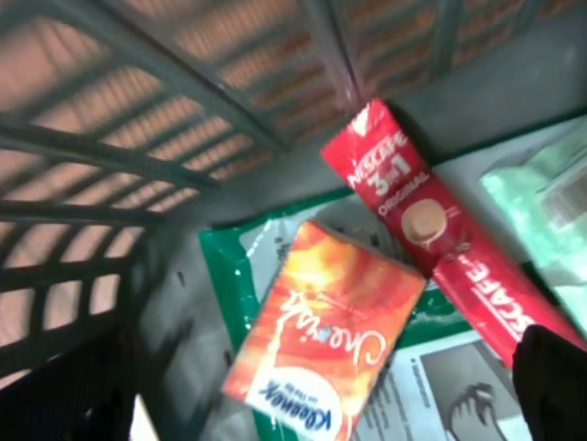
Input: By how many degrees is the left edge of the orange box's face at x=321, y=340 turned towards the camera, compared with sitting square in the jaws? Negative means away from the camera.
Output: -5
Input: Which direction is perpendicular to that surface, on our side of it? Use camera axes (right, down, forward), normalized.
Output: x=-0.15, y=-0.04, z=-0.99
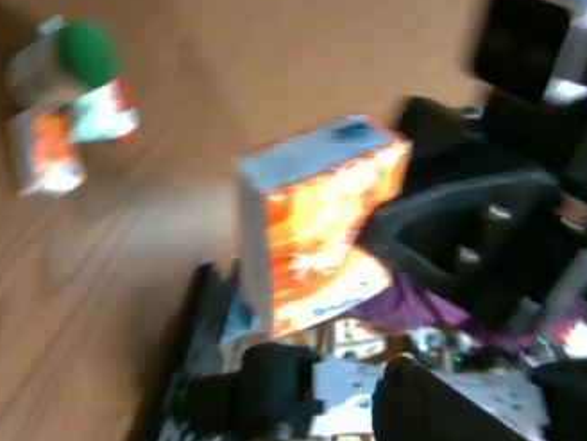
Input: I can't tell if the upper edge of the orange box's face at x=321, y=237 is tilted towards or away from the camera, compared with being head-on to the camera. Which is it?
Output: Towards the camera.
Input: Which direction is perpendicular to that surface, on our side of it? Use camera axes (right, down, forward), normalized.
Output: x=0.53, y=0.56, z=-0.64
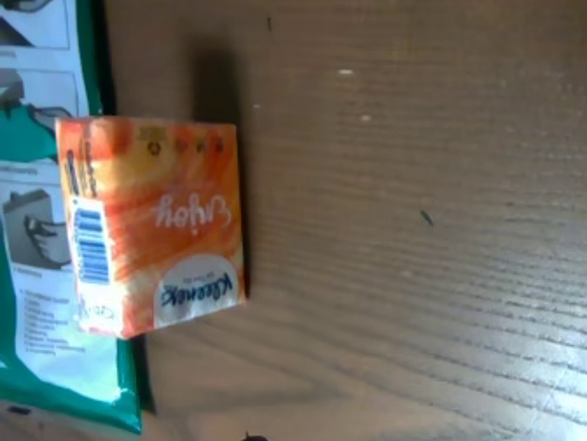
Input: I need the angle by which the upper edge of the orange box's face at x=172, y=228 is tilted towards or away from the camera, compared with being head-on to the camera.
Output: 6 deg towards the camera.
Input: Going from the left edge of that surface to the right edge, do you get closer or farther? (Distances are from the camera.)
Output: Farther.
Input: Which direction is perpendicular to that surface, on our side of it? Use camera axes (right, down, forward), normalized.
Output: x=0.69, y=0.09, z=-0.72
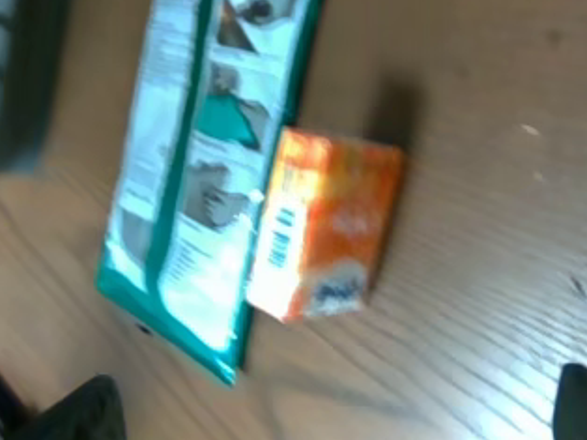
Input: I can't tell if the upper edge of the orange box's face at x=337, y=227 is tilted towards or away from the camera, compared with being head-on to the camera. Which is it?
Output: Towards the camera.
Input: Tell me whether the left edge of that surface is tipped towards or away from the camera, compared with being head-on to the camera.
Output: Towards the camera.
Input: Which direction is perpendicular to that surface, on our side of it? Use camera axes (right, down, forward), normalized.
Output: x=0.65, y=0.30, z=-0.70
